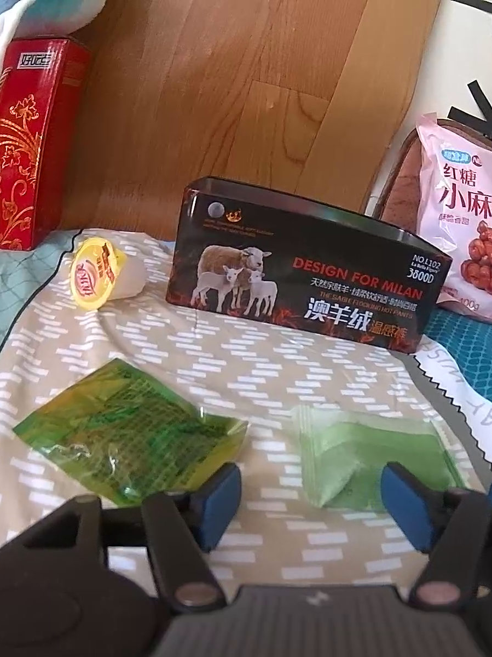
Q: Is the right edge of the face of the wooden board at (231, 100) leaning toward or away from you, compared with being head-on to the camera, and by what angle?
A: 2 degrees away from me
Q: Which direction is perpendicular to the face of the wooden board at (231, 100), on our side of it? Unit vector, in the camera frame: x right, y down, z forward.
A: [0.09, 0.53, -0.84]
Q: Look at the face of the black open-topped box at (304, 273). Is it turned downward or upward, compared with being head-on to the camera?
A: Downward
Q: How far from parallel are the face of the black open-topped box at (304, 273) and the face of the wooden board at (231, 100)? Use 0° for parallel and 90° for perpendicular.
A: 9 degrees
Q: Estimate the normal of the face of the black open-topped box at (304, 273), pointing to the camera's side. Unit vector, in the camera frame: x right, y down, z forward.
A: [-0.02, 0.42, -0.91]
